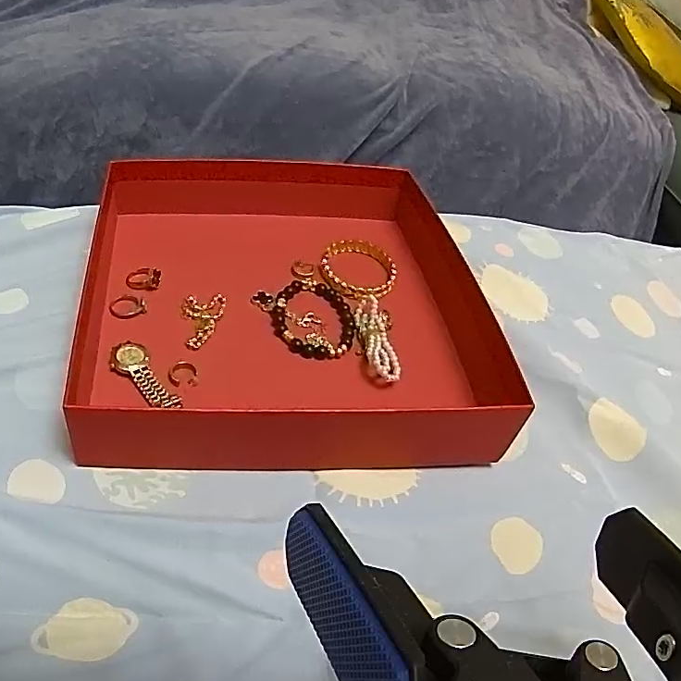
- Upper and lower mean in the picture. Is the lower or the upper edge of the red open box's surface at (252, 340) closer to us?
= Lower.
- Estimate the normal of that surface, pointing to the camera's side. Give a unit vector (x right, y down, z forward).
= [0.21, -0.70, -0.68]
